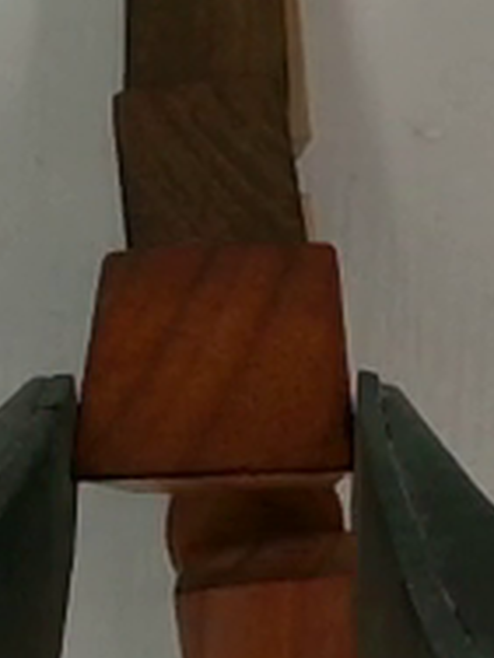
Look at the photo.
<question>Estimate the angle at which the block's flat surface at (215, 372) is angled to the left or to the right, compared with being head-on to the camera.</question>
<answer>To the left by 1°.</answer>
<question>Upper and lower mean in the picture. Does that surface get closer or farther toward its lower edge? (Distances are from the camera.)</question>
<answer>Closer.</answer>
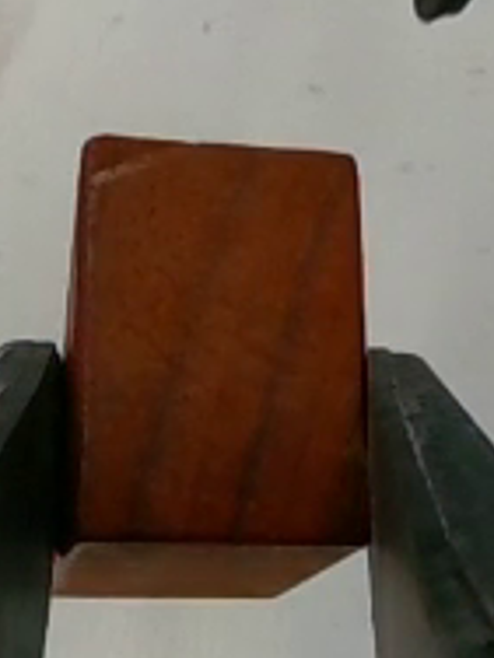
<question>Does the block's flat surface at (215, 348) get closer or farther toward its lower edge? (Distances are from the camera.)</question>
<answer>Closer.</answer>
